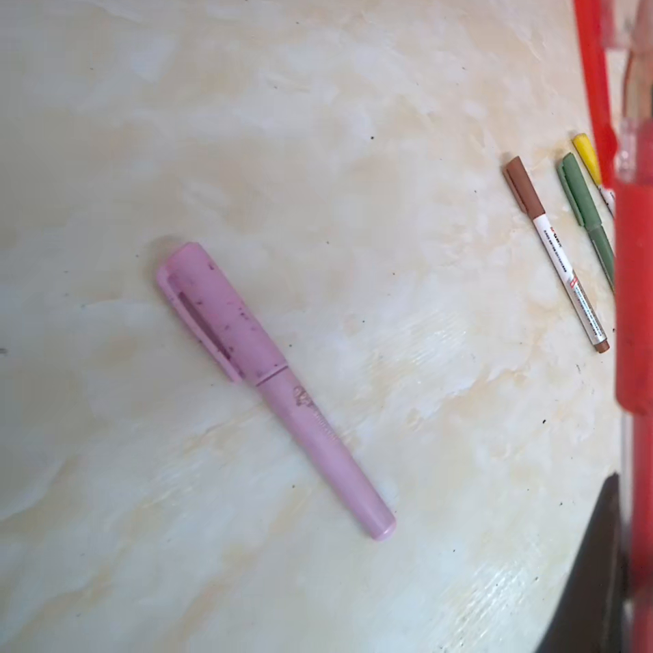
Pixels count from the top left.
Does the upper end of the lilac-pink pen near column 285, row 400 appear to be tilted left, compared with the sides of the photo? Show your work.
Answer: Ends: upper column 167, row 252; lower column 391, row 533
Result: yes
